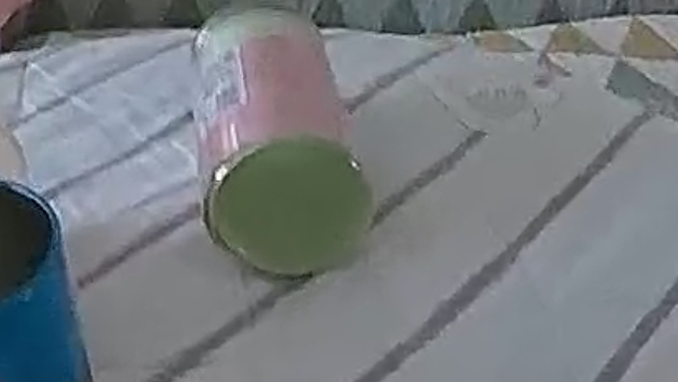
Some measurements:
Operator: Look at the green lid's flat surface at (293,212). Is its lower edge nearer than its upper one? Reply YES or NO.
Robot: NO
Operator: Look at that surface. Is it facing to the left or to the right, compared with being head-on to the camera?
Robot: Right.
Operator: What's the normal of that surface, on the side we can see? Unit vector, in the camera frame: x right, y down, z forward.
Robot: (0.19, 0.46, -0.87)
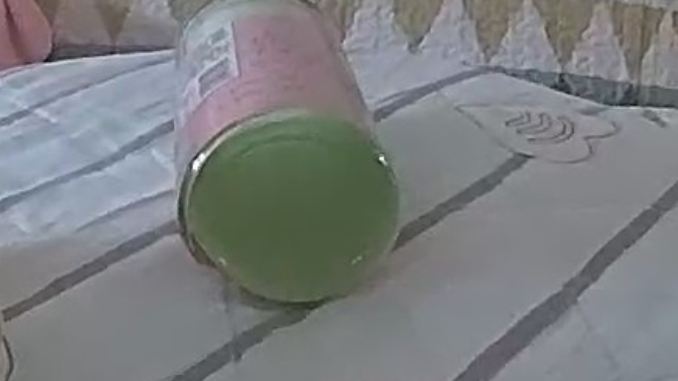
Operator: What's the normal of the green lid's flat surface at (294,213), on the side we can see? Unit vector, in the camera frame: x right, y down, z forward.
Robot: (0.18, 0.40, -0.90)
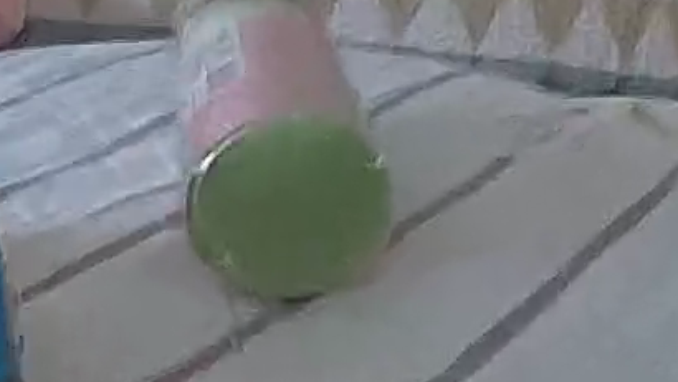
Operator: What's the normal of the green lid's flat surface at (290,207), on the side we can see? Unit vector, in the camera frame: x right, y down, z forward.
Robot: (0.19, 0.41, -0.89)
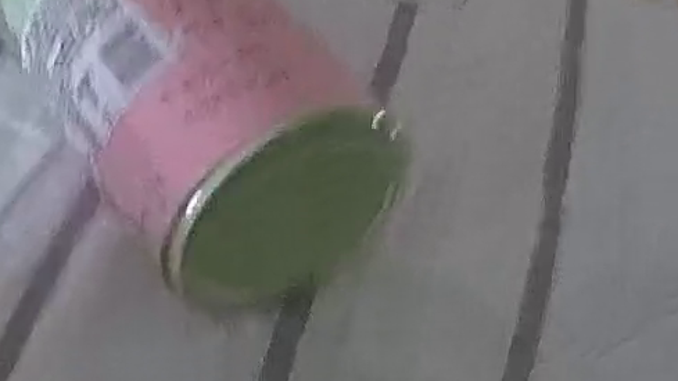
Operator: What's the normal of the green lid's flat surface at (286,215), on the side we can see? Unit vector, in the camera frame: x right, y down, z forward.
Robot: (0.57, 0.63, -0.53)
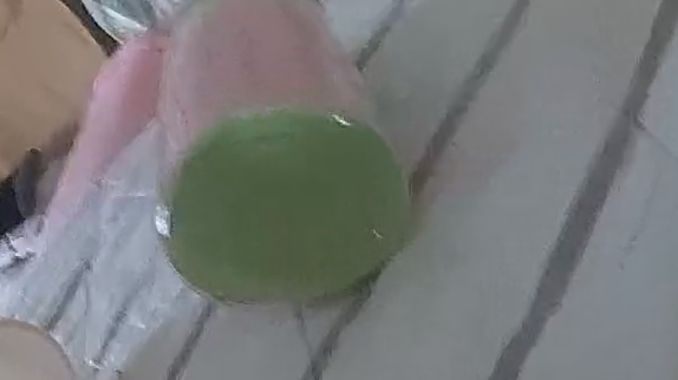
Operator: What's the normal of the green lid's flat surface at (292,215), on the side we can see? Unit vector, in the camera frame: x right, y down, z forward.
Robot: (0.17, 0.46, -0.87)
